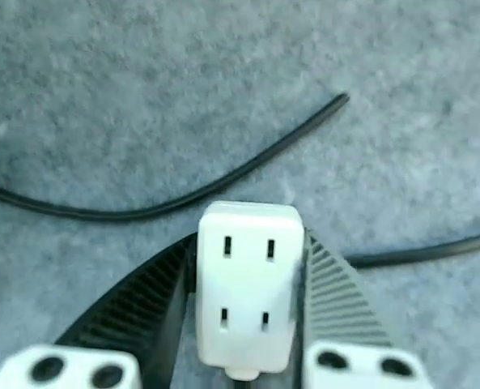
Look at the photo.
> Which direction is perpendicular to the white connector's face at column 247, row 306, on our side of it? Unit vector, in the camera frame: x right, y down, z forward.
x=-0.04, y=0.22, z=-0.97
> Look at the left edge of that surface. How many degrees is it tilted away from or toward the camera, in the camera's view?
Away from the camera by 2°
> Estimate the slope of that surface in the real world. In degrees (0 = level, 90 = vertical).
5°
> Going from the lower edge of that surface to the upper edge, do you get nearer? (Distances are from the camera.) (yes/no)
Yes
